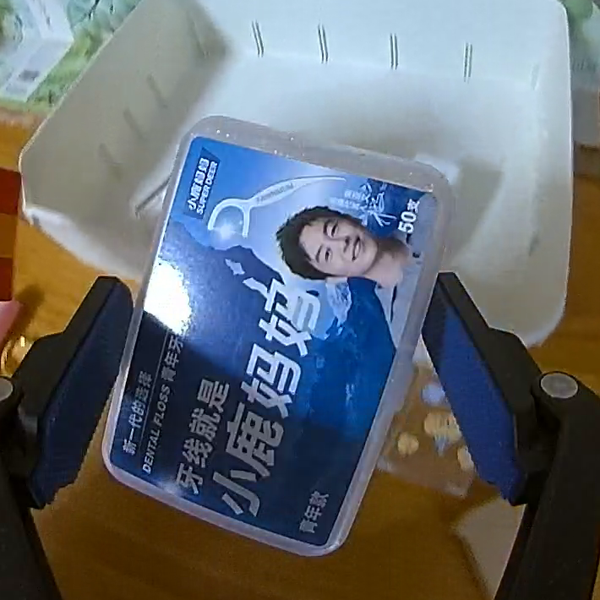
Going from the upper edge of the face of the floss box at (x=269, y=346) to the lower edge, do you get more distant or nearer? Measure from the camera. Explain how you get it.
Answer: Normal (right, down, forward): [-0.22, 0.07, -0.97]
Result: more distant
